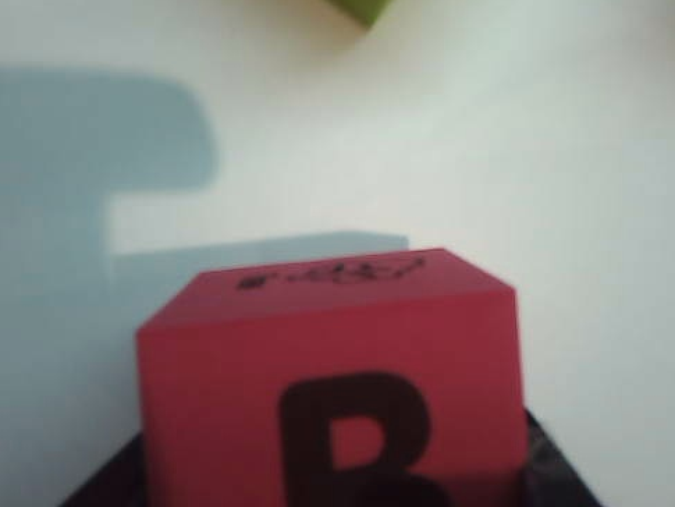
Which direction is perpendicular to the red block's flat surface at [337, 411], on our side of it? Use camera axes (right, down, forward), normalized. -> (0.04, 0.14, -0.99)
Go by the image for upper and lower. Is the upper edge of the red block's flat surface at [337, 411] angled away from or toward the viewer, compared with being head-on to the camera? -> Toward.
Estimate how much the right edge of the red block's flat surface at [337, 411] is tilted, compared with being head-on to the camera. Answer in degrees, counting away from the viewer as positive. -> 3
